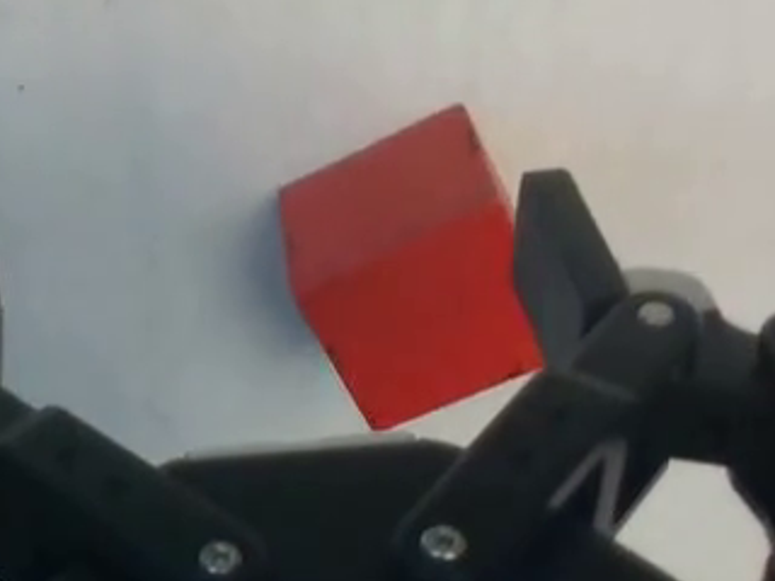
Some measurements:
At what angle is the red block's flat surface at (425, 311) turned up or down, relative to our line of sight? down by 33 deg
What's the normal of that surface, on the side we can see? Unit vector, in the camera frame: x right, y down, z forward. [0.10, 0.53, -0.84]
